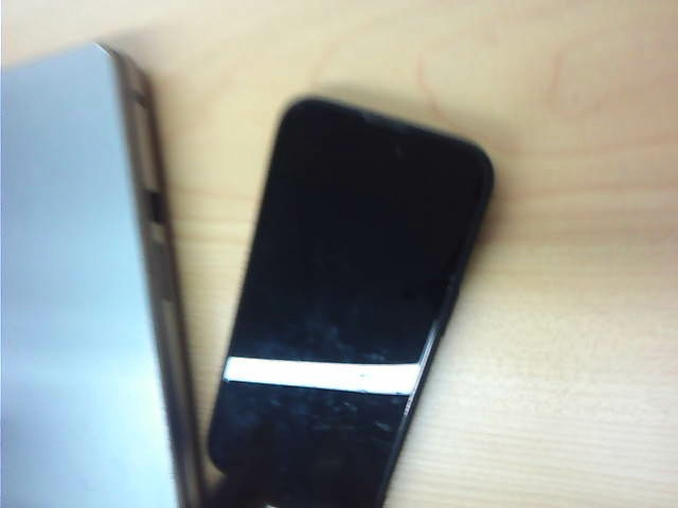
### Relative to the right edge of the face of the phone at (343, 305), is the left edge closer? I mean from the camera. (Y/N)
N

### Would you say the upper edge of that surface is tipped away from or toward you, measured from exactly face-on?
Toward me.

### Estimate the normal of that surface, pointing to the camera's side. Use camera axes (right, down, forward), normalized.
[-0.38, 0.15, -0.91]

